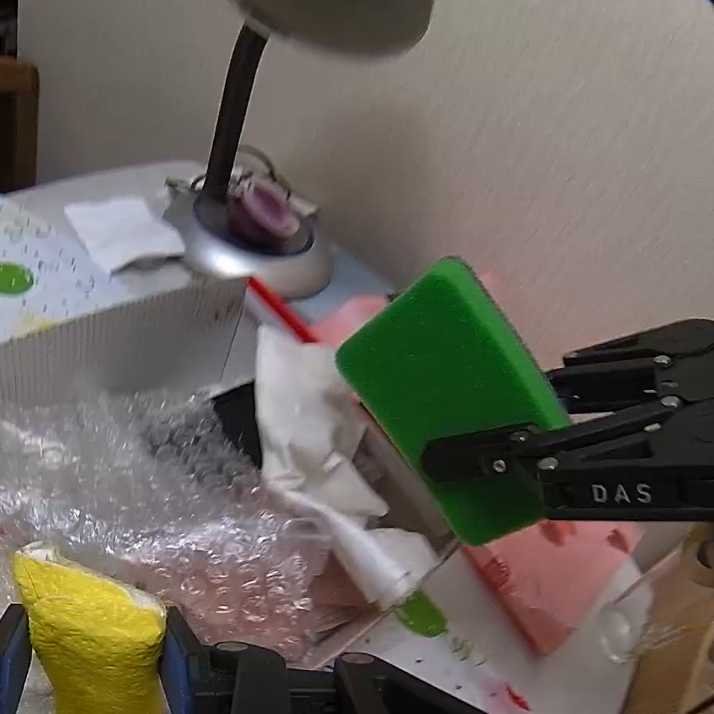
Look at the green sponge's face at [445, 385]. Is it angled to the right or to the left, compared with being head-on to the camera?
Left
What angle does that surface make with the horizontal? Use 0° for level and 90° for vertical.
74 deg
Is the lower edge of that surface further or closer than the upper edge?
Further
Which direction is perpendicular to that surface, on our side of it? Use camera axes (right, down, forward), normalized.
x=-0.40, y=0.17, z=-0.90
